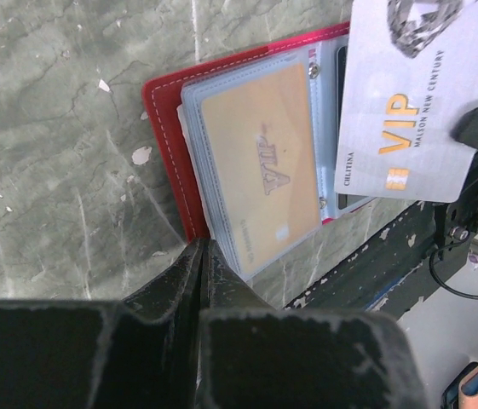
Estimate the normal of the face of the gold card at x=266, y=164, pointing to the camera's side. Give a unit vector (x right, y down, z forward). [0.57, 0.30, -0.76]
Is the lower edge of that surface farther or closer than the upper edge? Farther.
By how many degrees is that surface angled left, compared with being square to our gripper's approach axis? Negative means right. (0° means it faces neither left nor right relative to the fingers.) -36
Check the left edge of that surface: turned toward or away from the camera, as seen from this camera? Toward.
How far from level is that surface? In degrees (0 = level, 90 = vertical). 4 degrees.
